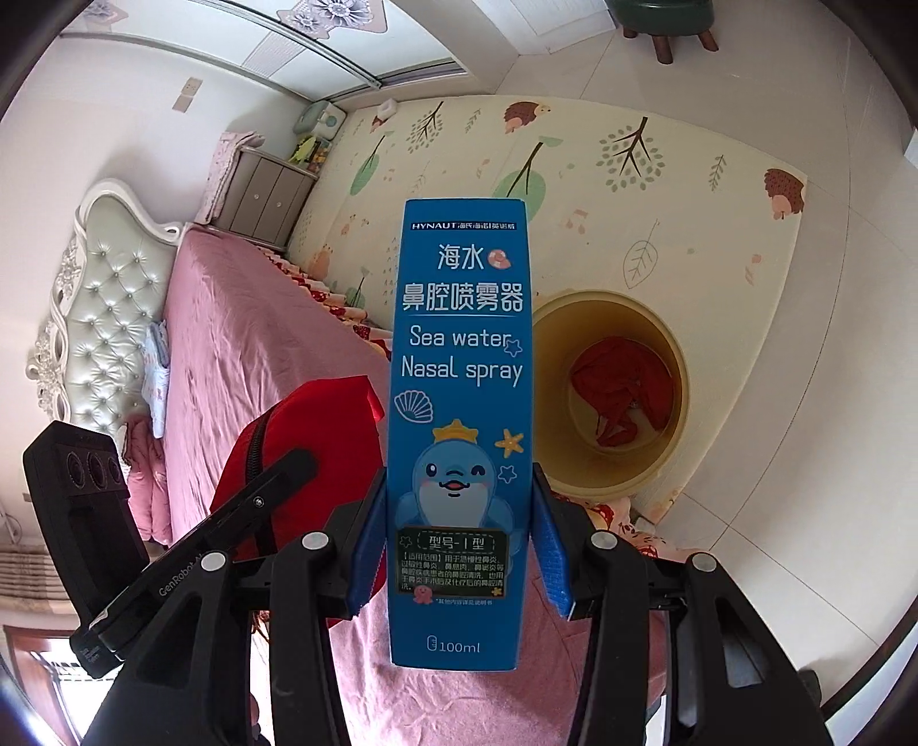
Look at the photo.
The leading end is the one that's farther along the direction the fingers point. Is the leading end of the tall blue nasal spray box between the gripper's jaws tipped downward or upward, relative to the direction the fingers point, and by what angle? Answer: Up by 67°
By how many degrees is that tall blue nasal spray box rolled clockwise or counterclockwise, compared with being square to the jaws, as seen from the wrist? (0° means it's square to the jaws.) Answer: CW by 2°
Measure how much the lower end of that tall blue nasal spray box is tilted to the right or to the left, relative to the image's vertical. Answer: Left by 2°
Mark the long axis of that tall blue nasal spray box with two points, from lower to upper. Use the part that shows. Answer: x=451, y=670 and x=469, y=197
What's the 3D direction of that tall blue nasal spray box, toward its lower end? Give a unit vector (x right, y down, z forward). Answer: x=-0.04, y=0.98, z=-0.18
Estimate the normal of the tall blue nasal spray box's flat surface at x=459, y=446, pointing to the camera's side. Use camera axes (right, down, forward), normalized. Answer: x=-0.04, y=-0.18, z=-0.98
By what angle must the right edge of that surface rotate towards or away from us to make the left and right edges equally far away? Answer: Turn it away from us by 2°
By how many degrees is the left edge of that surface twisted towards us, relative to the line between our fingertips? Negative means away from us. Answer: -3
